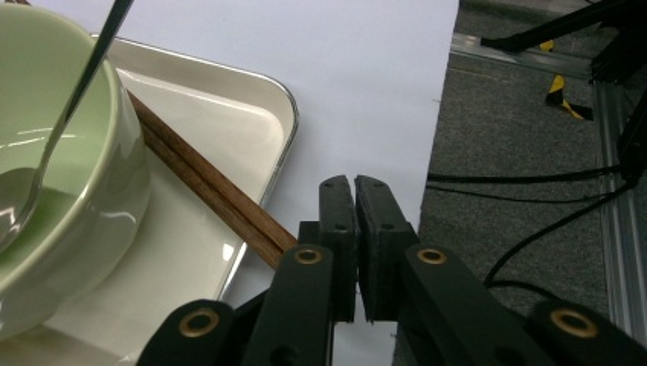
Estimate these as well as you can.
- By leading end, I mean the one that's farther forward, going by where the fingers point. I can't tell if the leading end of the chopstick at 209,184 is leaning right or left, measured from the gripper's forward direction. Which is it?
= left
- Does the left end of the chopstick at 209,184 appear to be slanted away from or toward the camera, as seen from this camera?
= away
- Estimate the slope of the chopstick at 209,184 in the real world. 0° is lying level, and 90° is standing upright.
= 4°
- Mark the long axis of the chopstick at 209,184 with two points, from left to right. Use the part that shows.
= 121,100 and 285,257
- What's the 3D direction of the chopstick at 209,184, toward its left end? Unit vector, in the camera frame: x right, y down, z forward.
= x=-0.73, y=-0.58, z=0.36
